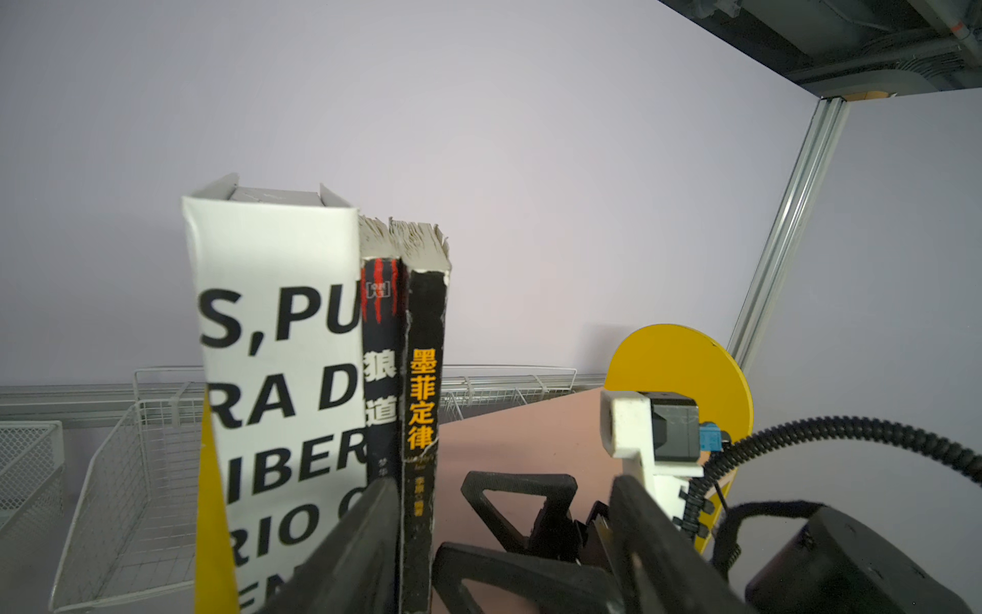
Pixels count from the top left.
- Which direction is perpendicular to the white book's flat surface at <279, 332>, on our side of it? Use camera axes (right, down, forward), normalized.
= [0.48, 0.37, -0.80]
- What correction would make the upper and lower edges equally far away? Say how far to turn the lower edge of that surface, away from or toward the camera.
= Turn it toward the camera by 25 degrees
